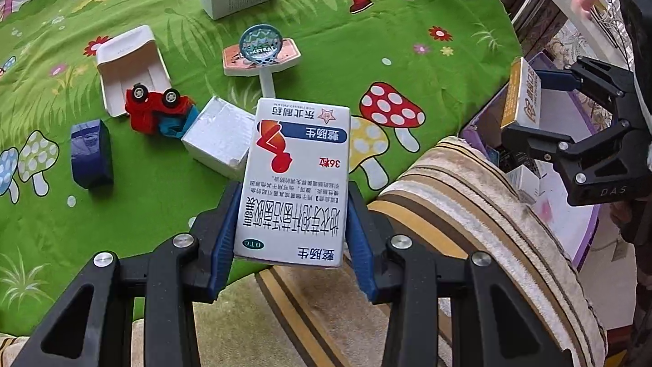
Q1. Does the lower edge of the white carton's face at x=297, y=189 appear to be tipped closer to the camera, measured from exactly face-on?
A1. yes

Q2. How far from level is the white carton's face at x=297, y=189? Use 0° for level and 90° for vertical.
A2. 7°

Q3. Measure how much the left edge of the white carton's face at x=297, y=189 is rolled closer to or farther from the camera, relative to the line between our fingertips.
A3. 2° closer to the camera

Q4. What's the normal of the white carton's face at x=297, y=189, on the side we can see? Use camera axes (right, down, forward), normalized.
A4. (0.16, -0.17, -0.97)

